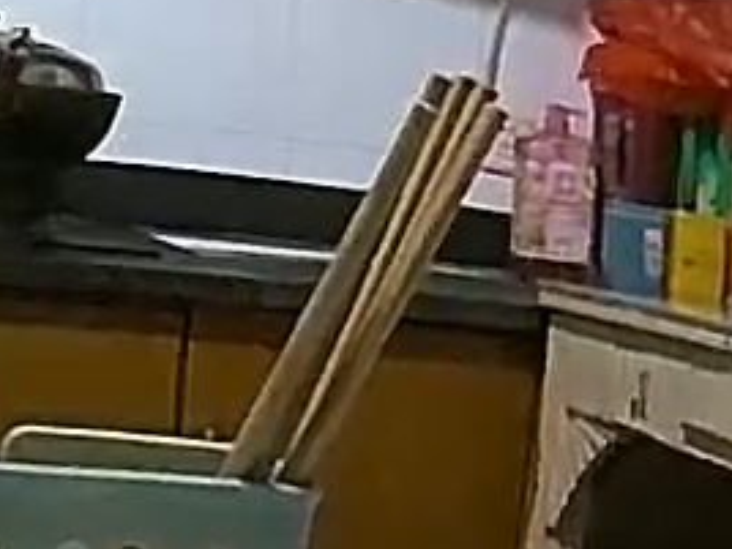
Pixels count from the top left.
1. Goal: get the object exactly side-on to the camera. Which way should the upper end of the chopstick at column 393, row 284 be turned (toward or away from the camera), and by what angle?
turn it toward the camera by 1°
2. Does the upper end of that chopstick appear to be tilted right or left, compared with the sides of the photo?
right
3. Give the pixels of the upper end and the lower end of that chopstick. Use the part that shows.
column 486, row 85 and column 296, row 482
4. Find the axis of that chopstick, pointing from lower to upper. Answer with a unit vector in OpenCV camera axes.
[0.45, -0.89, 0.01]
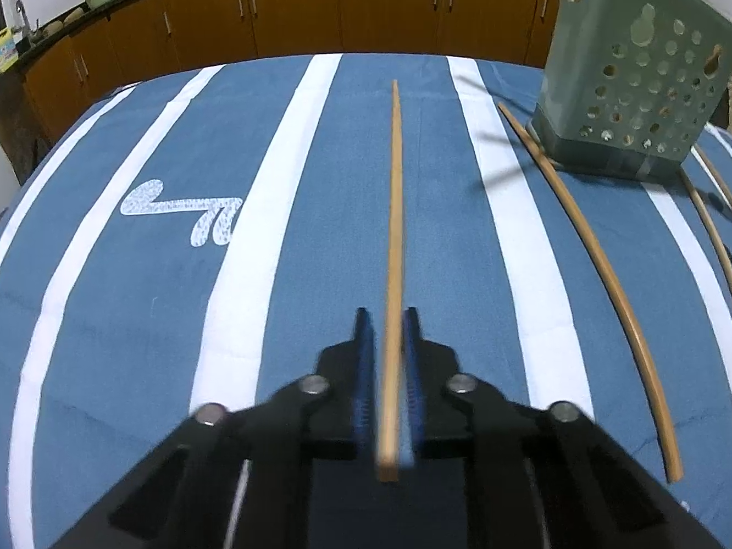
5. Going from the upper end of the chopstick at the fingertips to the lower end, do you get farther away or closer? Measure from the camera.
closer
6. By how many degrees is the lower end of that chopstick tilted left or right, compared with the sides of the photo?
left by 1°
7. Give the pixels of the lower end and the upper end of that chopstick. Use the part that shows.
column 388, row 481 and column 398, row 80
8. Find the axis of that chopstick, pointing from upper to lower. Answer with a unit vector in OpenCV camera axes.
[-0.07, 0.84, -0.54]
